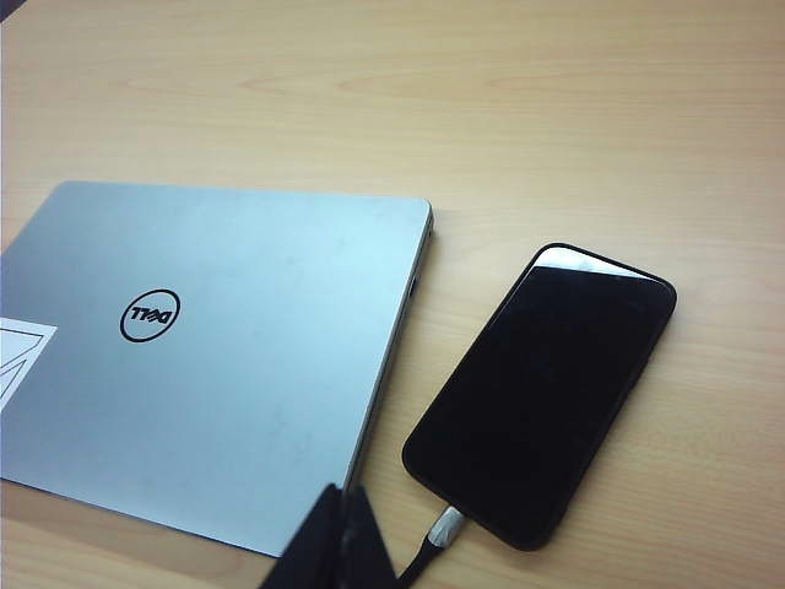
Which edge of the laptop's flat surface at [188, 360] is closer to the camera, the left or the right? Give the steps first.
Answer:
Normal (right, down, forward): x=-0.21, y=-0.57, z=-0.80
Result: Right.
